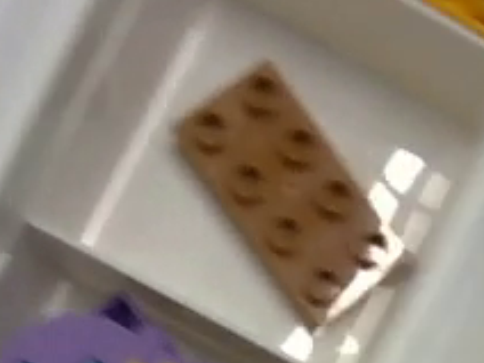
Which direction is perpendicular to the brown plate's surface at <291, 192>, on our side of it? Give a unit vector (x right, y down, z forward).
(-0.01, -0.33, -0.94)
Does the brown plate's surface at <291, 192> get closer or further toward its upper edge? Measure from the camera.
Further.
